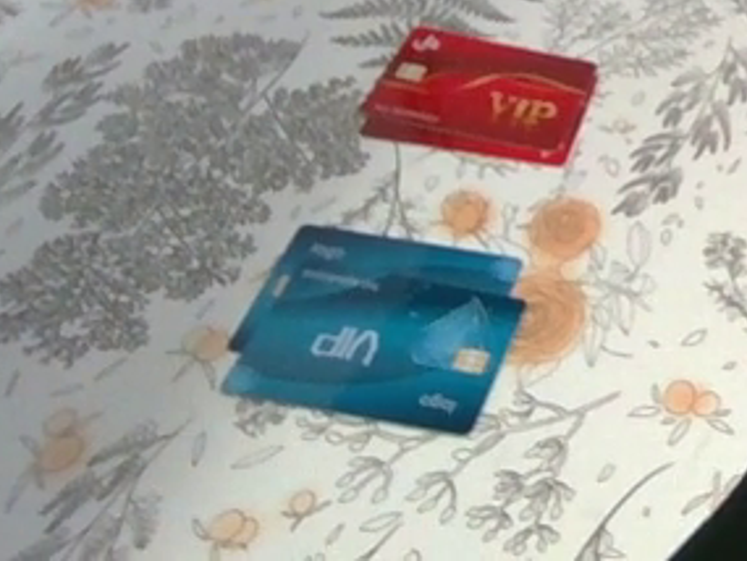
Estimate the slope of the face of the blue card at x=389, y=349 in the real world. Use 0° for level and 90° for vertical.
0°
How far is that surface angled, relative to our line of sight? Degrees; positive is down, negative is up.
-31
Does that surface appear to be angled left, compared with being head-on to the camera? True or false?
true
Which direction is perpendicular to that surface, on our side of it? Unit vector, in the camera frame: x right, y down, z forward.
(-0.15, -0.56, -0.82)
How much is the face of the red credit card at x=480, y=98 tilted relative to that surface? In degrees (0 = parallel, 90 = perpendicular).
0°
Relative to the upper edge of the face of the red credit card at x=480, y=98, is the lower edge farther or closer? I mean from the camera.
closer
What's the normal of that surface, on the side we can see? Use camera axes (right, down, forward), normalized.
(-0.15, -0.55, -0.82)
